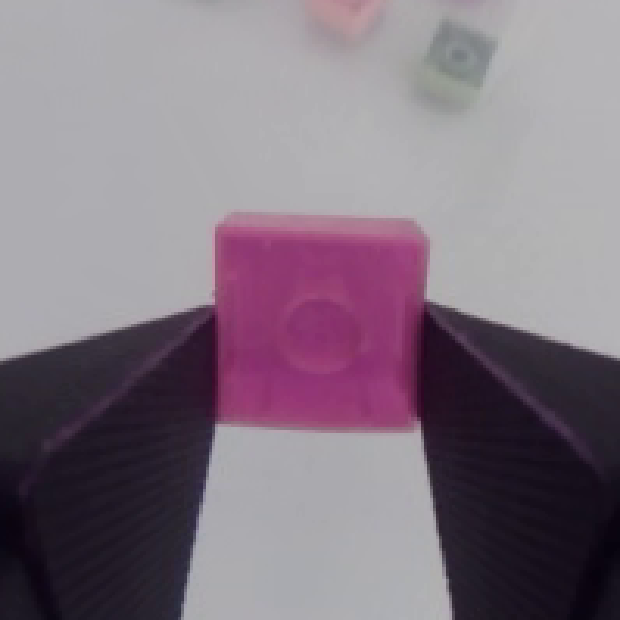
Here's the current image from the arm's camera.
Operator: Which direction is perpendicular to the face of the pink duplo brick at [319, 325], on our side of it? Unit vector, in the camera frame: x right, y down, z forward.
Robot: (-0.04, 0.29, -0.96)
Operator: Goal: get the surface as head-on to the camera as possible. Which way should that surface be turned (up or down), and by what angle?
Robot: Turn it up by 18 degrees
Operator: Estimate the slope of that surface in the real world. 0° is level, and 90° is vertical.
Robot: 29 degrees
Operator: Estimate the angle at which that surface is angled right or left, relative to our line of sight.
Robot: Left by 2 degrees
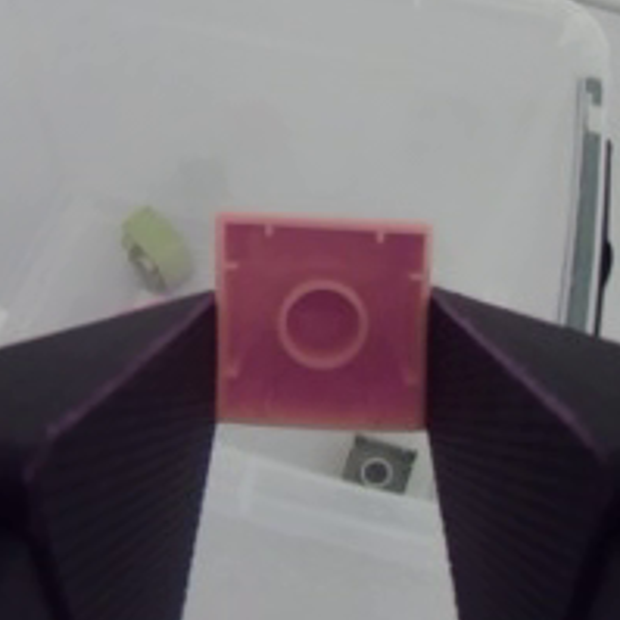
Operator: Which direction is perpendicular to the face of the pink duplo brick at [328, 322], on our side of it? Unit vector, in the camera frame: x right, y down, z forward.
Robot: (-0.03, 0.21, -0.98)
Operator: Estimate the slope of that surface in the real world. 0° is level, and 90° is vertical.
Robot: 38 degrees
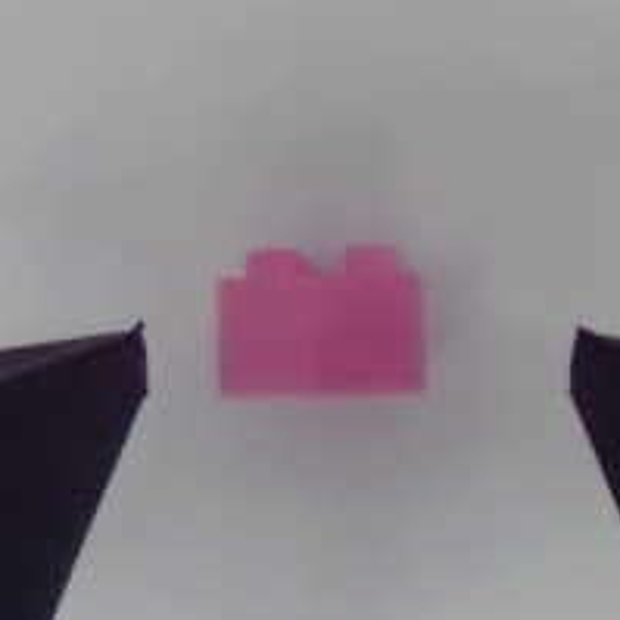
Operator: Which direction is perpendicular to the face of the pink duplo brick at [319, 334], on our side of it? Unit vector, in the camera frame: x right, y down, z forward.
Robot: (-0.12, -0.01, -0.99)
